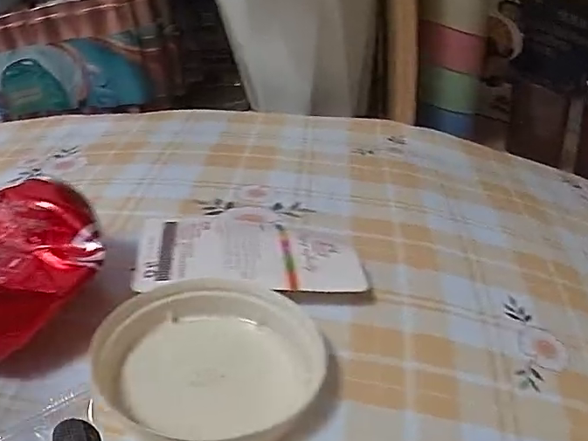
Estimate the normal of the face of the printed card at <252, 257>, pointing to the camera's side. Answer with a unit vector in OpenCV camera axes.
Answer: x=0.06, y=-0.87, z=-0.50
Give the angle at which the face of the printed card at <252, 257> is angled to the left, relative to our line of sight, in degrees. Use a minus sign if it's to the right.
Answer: -2
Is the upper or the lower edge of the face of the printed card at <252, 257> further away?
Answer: Upper
